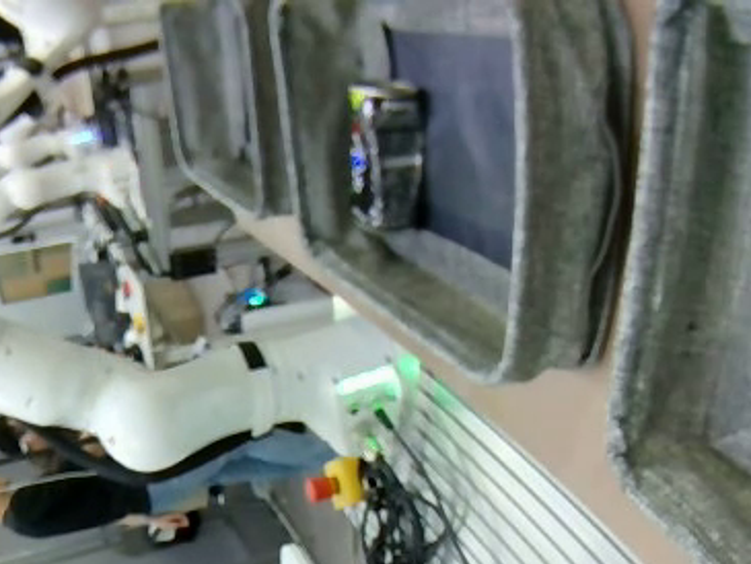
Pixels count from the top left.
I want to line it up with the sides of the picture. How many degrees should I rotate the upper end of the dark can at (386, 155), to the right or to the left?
0 degrees
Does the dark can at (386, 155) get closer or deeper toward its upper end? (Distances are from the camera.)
closer
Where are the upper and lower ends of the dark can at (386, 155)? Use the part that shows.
(386, 81) and (385, 229)
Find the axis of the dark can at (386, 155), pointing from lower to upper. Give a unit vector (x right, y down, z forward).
(0.04, -0.90, -0.43)
